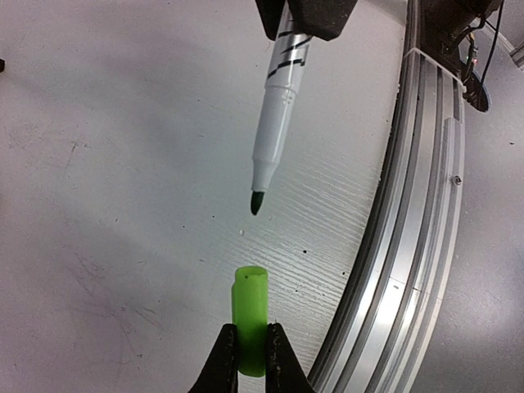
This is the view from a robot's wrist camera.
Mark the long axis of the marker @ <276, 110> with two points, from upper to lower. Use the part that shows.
<299, 5> and <253, 214>

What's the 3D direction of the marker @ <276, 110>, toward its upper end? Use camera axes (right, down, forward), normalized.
(0.22, -0.96, -0.18)

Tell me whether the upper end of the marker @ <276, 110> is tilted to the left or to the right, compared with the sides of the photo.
right

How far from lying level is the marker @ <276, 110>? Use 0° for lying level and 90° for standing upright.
27°

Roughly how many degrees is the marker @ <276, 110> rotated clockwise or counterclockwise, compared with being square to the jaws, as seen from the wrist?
13° CW

